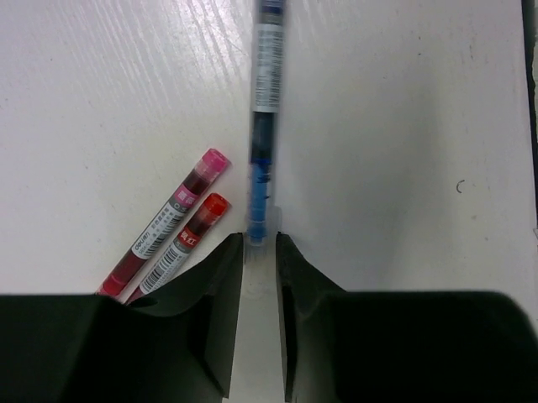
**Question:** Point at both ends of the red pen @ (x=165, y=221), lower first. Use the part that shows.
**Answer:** (x=103, y=297) and (x=221, y=153)

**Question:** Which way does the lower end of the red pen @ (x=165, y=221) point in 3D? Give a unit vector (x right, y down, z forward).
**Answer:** x=-0.65, y=0.71, z=0.27

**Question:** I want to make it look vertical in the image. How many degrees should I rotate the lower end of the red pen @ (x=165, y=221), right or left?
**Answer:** Turn it right by 39°.

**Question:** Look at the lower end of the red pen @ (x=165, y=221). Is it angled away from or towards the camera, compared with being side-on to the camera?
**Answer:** Away from the camera.

